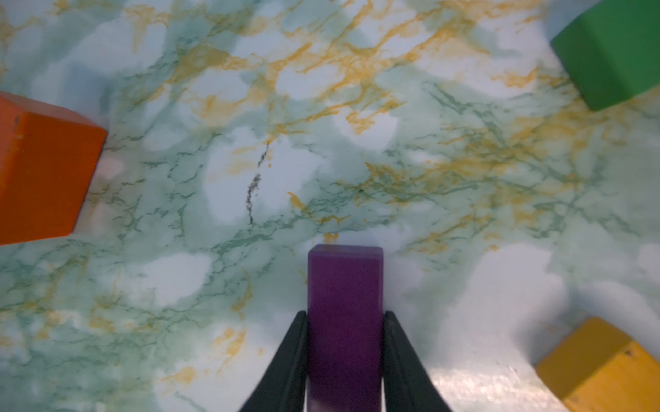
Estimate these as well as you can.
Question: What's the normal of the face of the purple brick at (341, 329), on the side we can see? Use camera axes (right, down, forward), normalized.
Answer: x=-0.14, y=0.02, z=-0.99

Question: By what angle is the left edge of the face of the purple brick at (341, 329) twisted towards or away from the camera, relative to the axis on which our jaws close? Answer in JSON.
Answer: {"direction": "away", "degrees": 5}

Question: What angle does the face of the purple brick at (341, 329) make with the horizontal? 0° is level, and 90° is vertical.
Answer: 5°

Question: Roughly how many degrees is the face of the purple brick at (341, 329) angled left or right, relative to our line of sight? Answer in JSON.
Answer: {"direction": "left", "degrees": 6}

